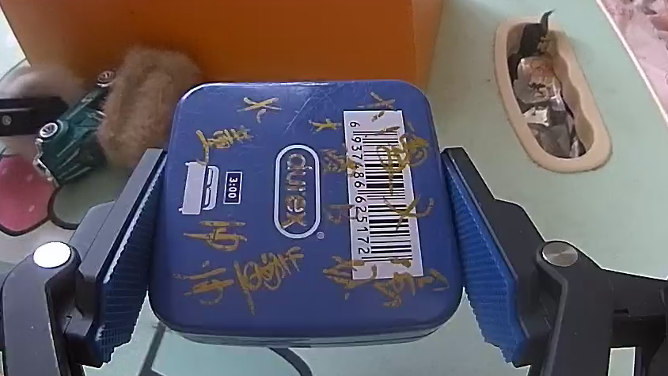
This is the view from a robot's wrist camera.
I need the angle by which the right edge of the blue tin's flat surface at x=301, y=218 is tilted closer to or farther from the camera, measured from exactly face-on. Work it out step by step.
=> Normal (right, down, forward): (0.06, -0.46, -0.89)
Result: Farther by 1°
